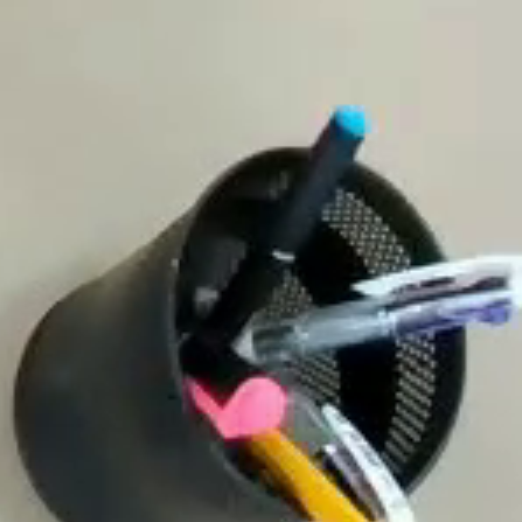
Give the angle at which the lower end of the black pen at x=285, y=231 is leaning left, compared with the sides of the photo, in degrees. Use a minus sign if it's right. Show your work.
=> Ends: lower x=207, y=349; upper x=359, y=111
Result: 33
